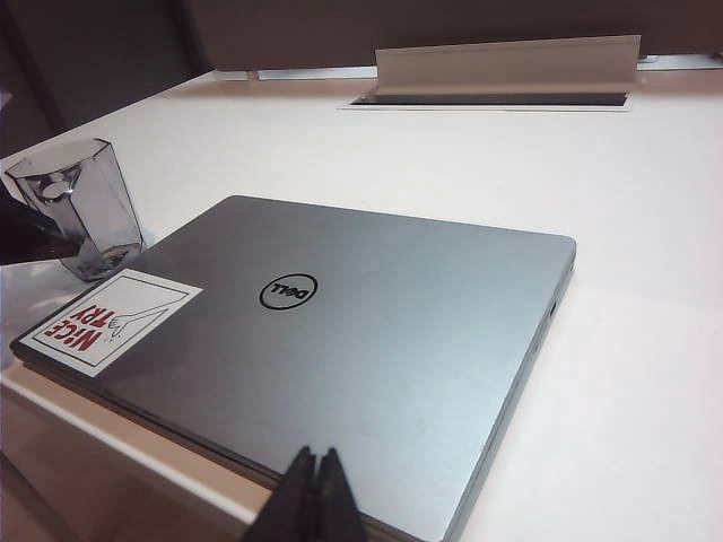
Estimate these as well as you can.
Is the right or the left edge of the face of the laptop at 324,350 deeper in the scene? left
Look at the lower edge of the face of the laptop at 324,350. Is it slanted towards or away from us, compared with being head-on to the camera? towards
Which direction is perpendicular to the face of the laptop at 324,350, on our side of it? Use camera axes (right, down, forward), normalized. x=-0.16, y=-0.82, z=-0.55
